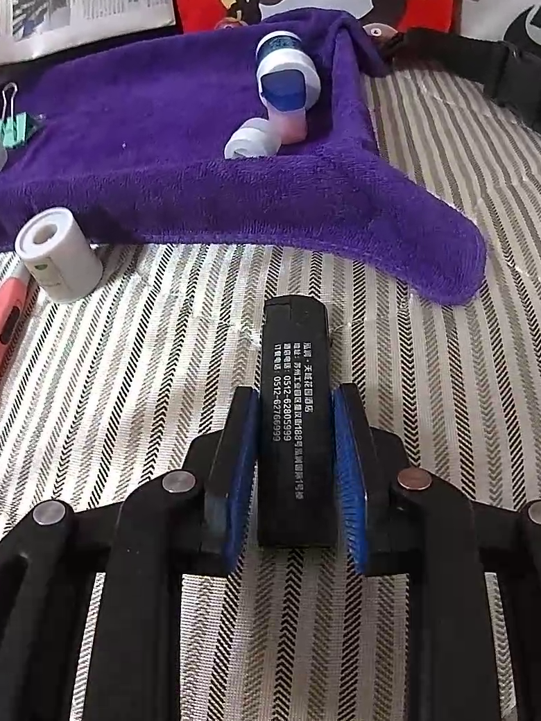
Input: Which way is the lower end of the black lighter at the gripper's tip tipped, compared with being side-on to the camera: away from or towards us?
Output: Towards.
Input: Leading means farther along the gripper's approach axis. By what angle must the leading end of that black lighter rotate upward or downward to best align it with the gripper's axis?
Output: Turn it 38° down.
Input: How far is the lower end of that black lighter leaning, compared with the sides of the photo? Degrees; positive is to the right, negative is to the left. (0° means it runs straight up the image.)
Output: 1
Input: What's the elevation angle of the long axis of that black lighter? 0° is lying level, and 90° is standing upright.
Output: 3°.
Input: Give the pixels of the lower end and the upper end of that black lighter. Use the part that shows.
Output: 296,547 and 294,295
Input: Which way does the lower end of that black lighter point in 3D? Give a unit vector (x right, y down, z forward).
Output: [-0.02, 0.88, -0.47]
